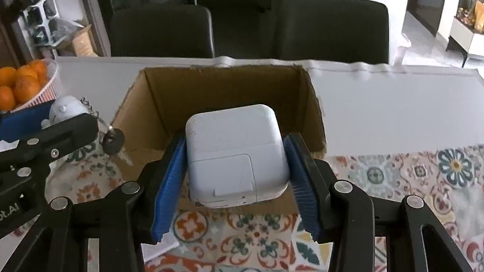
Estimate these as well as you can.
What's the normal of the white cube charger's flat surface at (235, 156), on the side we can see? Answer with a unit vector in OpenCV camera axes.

(0.00, -0.42, -0.91)

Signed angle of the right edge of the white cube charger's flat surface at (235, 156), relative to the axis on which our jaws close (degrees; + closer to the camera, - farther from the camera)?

2

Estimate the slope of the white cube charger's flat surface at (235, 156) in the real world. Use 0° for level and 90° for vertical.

17 deg.

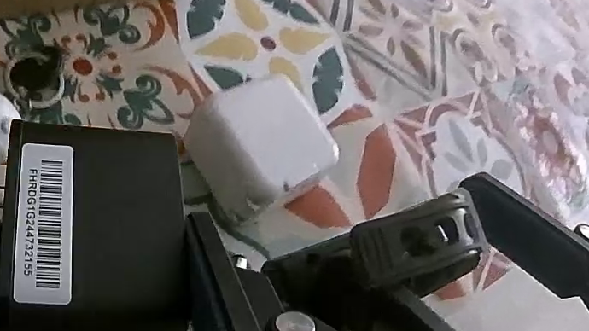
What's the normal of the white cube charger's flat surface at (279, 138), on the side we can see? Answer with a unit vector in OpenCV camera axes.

(0.48, -0.47, -0.74)

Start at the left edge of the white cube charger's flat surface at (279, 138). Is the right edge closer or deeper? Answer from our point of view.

Deeper.

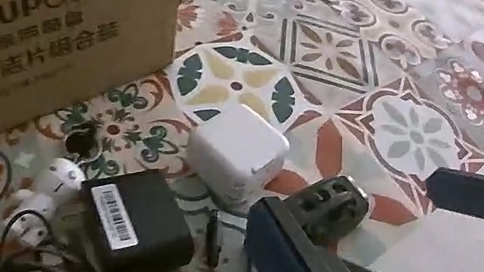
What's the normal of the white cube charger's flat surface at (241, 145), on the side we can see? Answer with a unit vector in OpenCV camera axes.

(0.20, -0.66, -0.73)

